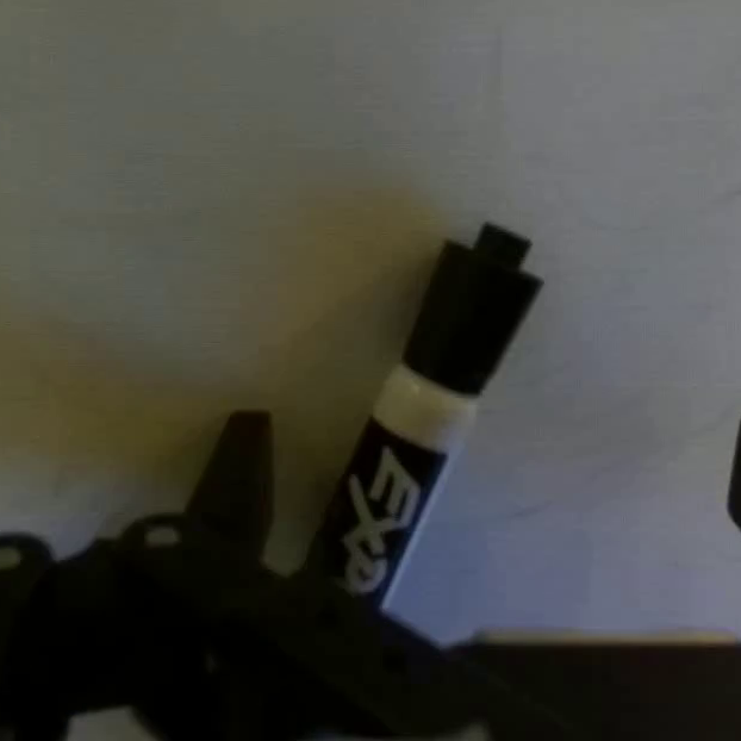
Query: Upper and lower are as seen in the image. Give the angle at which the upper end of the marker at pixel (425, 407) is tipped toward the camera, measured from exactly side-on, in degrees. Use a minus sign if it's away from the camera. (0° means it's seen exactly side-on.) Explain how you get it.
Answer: Ends: upper (506, 230); lower (343, 590)
Axis, lower to upper (right, down, forward): x=0.39, y=-0.90, z=-0.20
Result: 13
